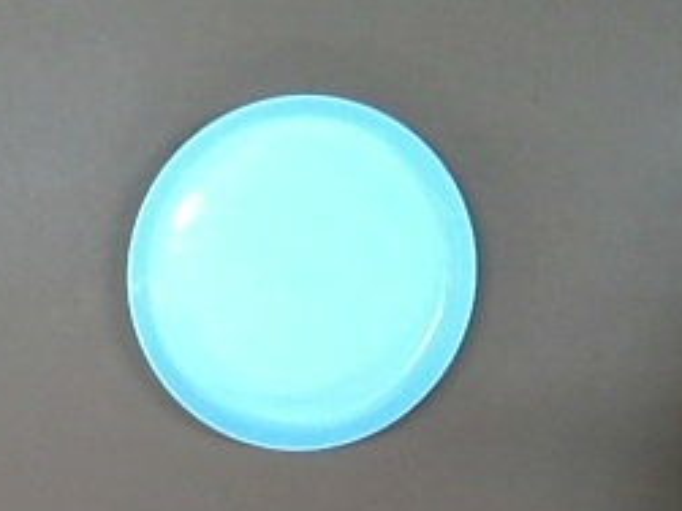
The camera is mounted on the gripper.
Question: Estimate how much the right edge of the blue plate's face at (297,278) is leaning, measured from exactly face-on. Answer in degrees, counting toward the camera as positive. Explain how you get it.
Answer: Normal (right, down, forward): [0.06, 0.01, -1.00]
Result: -1

